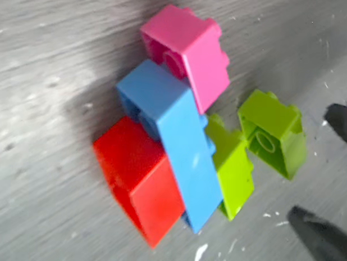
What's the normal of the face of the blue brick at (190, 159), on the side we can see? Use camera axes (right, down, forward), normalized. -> [0.61, 0.43, -0.67]
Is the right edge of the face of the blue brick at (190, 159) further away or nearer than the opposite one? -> Further away.
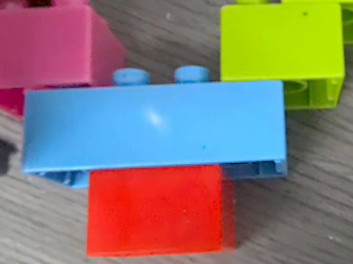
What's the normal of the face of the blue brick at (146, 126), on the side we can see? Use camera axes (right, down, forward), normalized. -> [-0.23, -0.19, -0.96]
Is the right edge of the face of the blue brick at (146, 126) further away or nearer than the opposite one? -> Nearer.
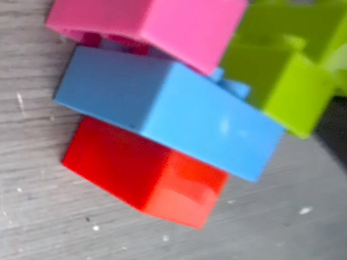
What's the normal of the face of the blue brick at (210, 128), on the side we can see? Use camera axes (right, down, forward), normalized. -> [0.82, 0.26, -0.51]
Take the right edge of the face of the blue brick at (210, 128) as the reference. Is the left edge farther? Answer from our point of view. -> No.
